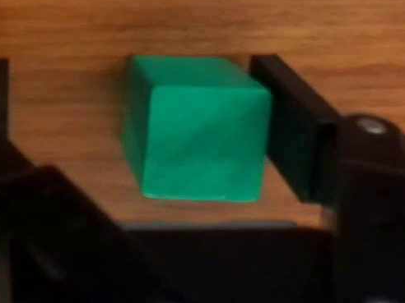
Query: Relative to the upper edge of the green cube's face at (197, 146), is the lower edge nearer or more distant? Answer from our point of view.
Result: more distant
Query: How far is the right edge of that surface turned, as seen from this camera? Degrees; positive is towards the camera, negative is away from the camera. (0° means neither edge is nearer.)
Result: -13
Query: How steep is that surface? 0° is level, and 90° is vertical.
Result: 5°
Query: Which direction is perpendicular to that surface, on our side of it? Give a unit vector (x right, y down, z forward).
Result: [0.21, 0.34, -0.91]
